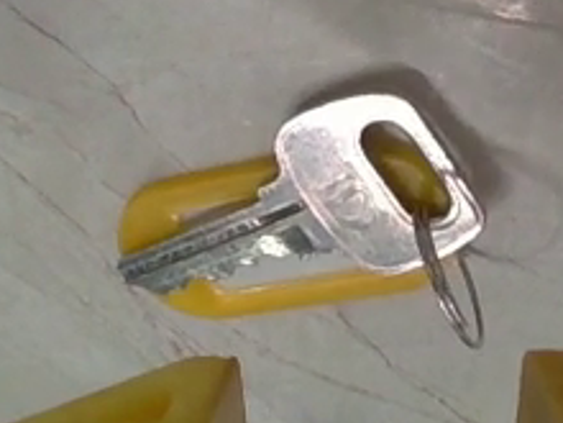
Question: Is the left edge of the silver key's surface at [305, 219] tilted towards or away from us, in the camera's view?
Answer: away from us

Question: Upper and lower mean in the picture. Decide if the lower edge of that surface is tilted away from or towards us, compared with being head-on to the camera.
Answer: away from us

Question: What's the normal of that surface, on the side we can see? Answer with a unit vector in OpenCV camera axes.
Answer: [-0.28, 0.66, -0.69]

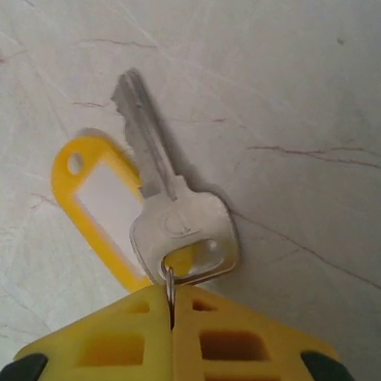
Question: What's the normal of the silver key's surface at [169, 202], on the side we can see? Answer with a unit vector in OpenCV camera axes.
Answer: [-0.38, 0.13, -0.91]

